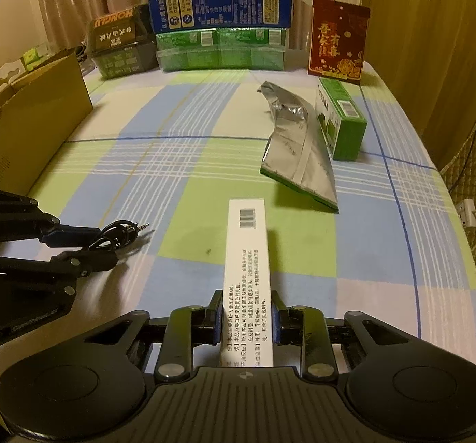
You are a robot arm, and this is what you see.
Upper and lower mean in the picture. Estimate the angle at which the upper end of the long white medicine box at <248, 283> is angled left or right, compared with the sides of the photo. 0°.
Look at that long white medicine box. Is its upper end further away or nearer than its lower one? Further away.
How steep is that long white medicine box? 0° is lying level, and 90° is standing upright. 8°.
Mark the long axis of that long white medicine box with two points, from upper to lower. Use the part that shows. <248, 198> and <247, 367>
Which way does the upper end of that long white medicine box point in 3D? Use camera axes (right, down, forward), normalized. x=0.03, y=-0.71, z=0.71
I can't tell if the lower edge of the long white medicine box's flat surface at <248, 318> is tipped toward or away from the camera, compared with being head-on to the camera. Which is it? Toward the camera.
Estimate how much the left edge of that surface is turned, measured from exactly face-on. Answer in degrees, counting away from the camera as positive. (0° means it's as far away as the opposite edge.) 4
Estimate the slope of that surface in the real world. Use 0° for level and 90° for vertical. 11°.
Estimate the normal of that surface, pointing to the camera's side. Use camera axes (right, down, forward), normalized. x=-0.10, y=-0.73, z=-0.68
